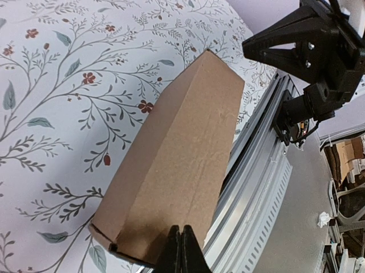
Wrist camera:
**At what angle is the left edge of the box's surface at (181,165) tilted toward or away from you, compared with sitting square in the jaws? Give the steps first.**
Normal (right, down, forward): (0.50, -0.32, -0.80)
Line between the fingertips: (1.00, 0.00, 0.01)
Result: 30° toward me

